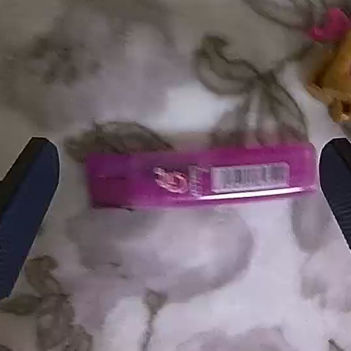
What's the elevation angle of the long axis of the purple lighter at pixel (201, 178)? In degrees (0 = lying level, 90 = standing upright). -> 1 degree
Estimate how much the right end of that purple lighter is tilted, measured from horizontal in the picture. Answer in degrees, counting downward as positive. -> -4
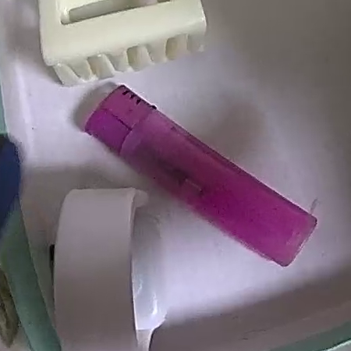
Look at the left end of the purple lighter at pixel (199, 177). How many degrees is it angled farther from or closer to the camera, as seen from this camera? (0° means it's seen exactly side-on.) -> 3 degrees farther from the camera
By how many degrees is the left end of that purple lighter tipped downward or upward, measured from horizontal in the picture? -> 35 degrees upward
